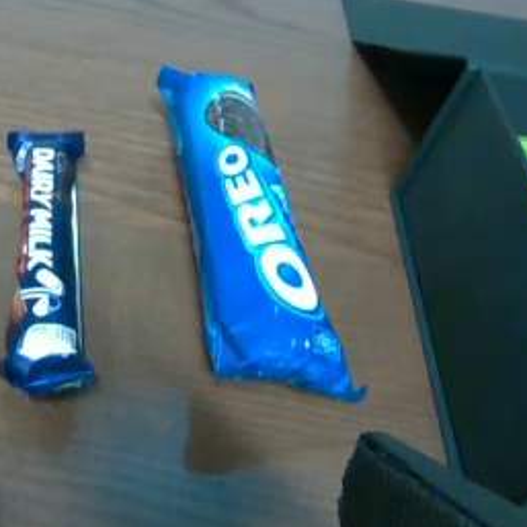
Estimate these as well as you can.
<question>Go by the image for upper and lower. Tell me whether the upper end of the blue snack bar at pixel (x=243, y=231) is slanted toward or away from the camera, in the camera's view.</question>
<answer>away</answer>
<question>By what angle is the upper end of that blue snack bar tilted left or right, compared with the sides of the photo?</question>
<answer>left by 14 degrees</answer>
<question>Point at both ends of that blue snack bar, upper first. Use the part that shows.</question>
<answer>(x=199, y=55) and (x=288, y=412)</answer>
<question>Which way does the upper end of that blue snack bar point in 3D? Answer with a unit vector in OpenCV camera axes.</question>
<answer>[-0.20, -0.80, 0.56]</answer>
